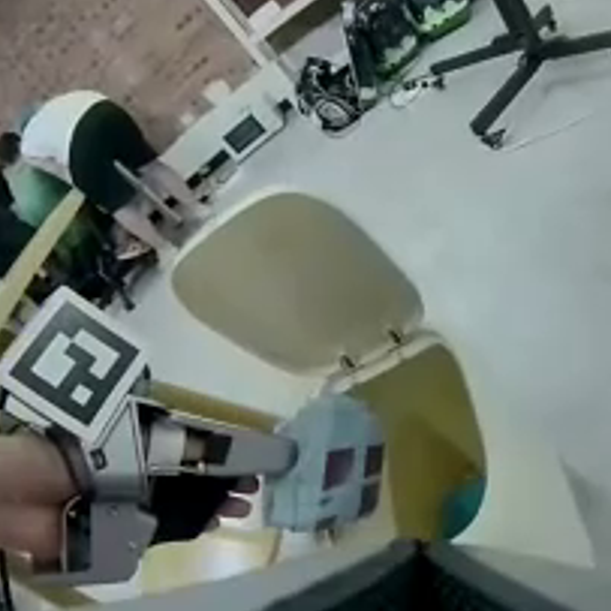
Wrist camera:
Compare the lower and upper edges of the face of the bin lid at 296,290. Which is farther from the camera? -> The lower edge.
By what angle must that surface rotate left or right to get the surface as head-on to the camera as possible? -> Turn it left by 3 degrees.
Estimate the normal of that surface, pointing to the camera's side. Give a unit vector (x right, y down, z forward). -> [0.05, 0.75, -0.66]
